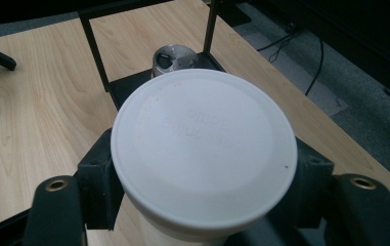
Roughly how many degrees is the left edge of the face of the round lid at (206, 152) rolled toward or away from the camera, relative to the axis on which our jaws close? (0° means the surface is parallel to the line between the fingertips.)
0 degrees.
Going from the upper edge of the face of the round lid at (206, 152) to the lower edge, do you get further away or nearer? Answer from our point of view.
Nearer.
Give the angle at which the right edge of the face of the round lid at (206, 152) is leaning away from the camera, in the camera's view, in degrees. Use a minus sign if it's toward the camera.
9
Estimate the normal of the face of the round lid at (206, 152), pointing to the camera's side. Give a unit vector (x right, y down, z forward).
[0.10, -0.56, -0.82]
